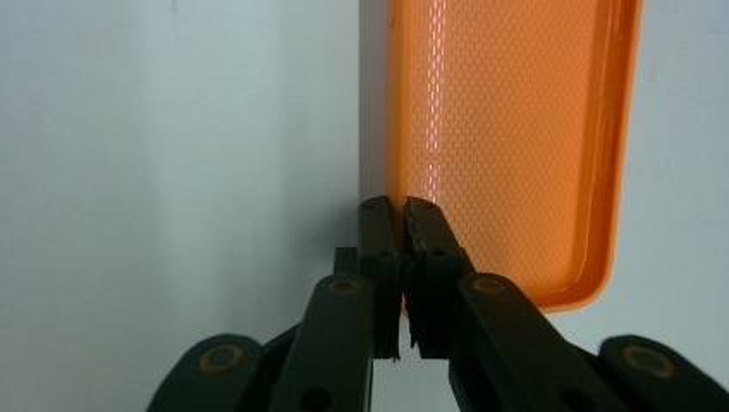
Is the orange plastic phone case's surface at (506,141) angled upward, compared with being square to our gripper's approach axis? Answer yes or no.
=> yes
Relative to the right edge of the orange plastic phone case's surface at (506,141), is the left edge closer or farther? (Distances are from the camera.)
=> closer
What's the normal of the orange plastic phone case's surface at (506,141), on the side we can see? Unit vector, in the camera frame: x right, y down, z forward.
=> (0.21, 0.13, -0.97)
